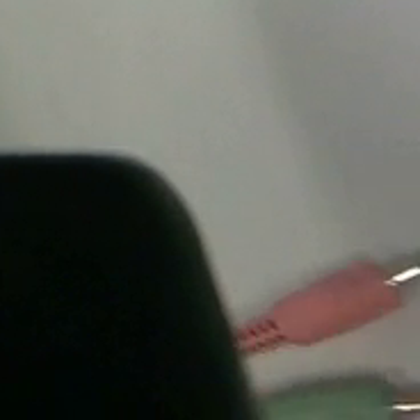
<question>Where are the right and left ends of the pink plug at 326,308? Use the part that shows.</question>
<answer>417,266 and 240,348</answer>
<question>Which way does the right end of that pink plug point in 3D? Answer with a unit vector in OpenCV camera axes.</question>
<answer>x=0.80, y=-0.53, z=-0.28</answer>
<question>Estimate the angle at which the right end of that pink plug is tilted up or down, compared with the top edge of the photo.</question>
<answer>25 degrees up.</answer>
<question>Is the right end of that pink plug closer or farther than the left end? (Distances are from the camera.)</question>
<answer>Closer.</answer>
